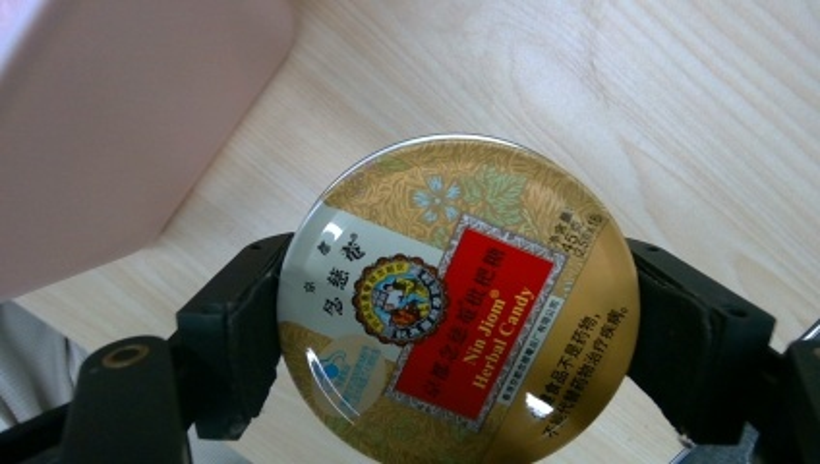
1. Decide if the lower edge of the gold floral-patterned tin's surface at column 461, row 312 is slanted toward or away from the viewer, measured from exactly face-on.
Away from the viewer.
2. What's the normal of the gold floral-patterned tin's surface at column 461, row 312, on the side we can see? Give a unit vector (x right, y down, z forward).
[-0.02, 0.16, -0.99]
